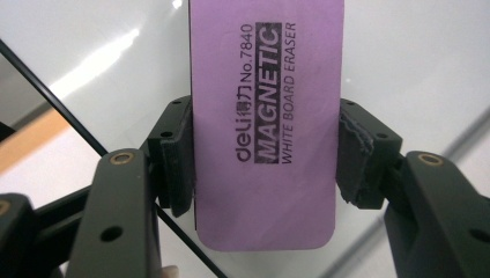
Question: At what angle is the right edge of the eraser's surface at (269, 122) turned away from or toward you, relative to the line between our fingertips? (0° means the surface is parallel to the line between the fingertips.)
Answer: 1 deg away from me

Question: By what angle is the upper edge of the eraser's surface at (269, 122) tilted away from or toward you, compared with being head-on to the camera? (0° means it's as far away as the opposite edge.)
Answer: 1 deg toward me

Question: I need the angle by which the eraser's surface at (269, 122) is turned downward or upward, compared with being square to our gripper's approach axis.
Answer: 12 deg upward

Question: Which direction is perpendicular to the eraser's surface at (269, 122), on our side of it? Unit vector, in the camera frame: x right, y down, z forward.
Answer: x=0.02, y=0.09, z=-1.00

